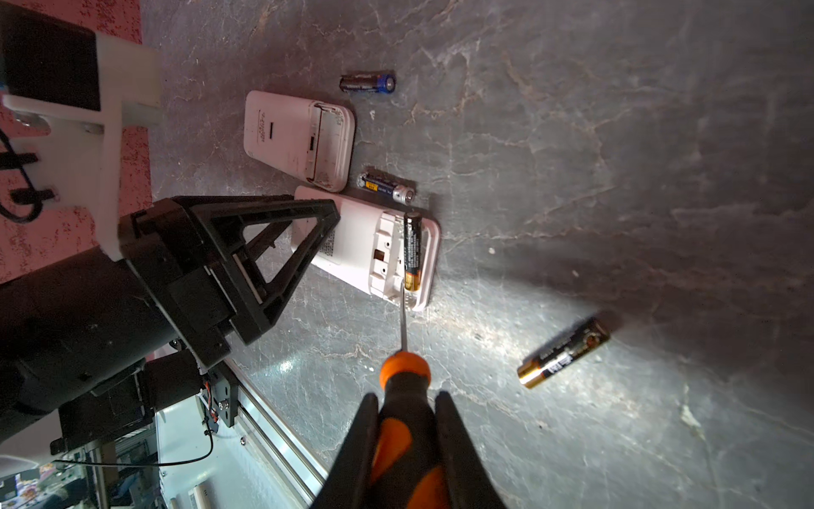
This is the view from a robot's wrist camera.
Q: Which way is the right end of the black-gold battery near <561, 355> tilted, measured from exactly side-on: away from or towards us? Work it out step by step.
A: Ends: right <604, 326>; left <520, 381>
Axis, left to right (right, down, forward): [0.55, -0.66, -0.51]
Result: Towards us
